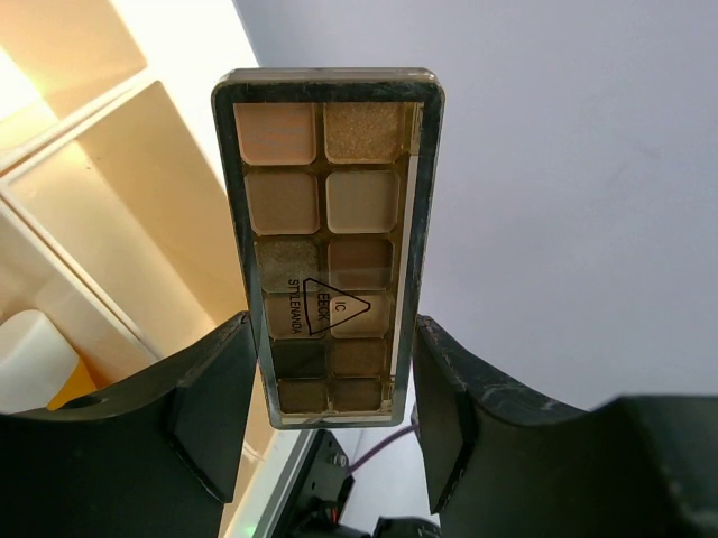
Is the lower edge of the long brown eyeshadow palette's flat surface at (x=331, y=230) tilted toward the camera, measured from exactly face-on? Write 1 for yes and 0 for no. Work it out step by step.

Normal (right, down, forward): [0.03, 0.57, -0.82]
Result: 0

